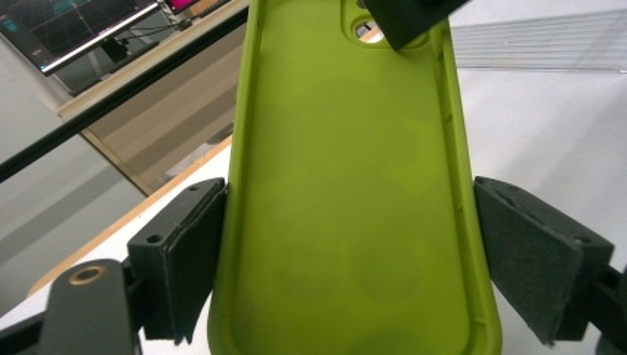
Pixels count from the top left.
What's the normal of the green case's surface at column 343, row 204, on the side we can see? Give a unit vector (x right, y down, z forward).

x=0.00, y=-0.34, z=-0.94

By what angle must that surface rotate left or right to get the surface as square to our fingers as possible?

0°

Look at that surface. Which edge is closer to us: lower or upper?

lower

